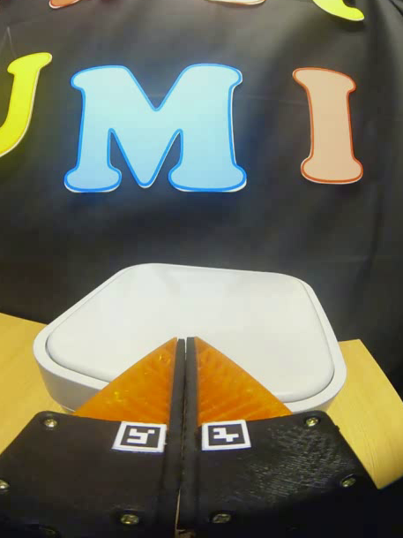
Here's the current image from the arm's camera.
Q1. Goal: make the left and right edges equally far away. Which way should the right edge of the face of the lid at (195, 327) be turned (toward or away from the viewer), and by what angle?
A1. turn it 7 degrees toward the viewer

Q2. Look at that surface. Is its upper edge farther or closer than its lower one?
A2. farther

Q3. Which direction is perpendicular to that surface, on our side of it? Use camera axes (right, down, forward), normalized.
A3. (0.07, -0.93, -0.36)

